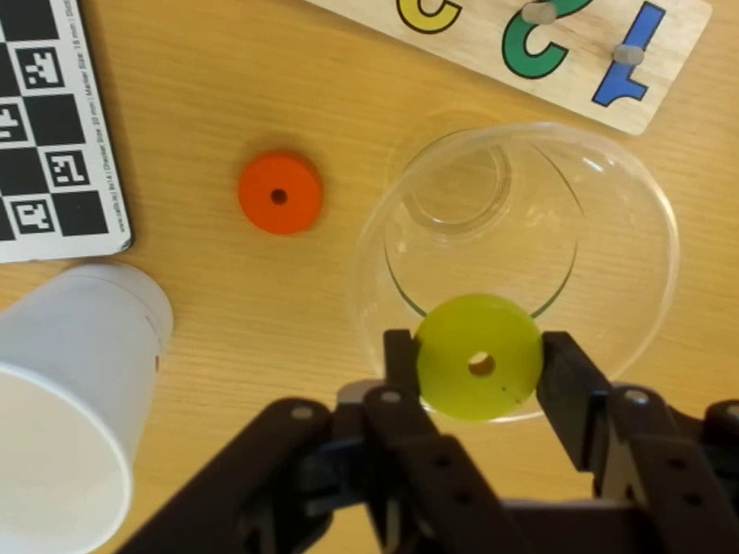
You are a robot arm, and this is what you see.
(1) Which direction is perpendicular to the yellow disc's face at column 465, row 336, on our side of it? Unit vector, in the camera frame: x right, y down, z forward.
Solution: [0.01, 0.29, -0.96]
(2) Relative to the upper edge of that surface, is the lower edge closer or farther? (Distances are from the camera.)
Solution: Farther.
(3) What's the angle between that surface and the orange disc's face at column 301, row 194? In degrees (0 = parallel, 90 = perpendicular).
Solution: 9 deg.
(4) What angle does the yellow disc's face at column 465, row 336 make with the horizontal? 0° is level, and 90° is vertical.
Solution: 10 deg.
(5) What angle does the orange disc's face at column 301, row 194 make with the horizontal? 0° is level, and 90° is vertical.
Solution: 1 deg.
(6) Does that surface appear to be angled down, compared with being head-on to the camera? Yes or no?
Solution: Yes.
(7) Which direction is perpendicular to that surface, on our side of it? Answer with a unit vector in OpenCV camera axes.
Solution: [0.01, 0.43, -0.90]
